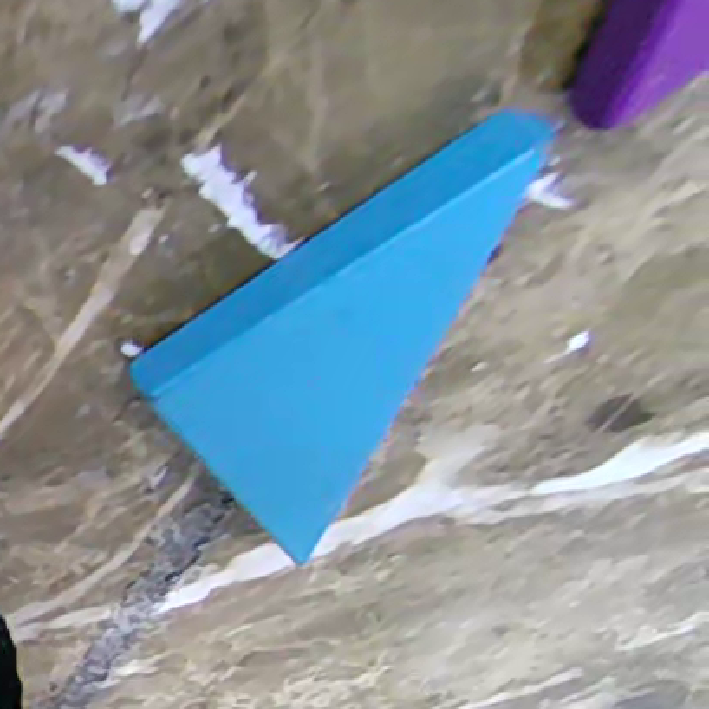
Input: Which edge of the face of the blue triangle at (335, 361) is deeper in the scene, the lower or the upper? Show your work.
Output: Normal (right, down, forward): [0.44, 0.58, -0.69]
Result: The lower edge
